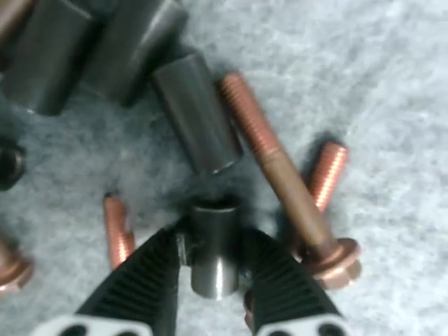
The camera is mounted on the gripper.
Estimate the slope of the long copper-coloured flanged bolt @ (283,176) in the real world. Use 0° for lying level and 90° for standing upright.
10 deg

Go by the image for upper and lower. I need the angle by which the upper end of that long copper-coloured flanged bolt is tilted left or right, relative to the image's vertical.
30 deg left

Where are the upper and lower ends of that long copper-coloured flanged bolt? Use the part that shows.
(226,75) and (345,285)

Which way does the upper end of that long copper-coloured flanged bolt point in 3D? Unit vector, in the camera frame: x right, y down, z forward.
(-0.50, -0.87, -0.04)

